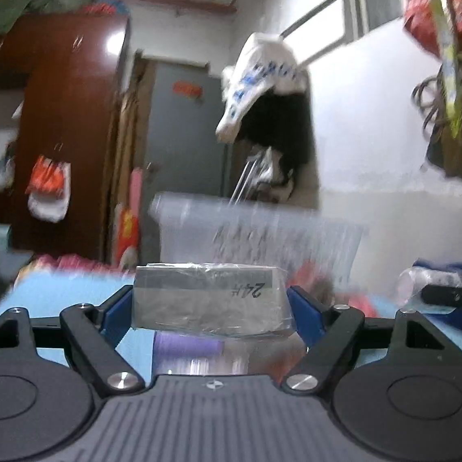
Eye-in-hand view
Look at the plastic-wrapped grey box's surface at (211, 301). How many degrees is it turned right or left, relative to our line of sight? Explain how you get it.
Normal (right, down, forward): x=-0.01, y=-0.33, z=-0.94
Result: left by 4 degrees
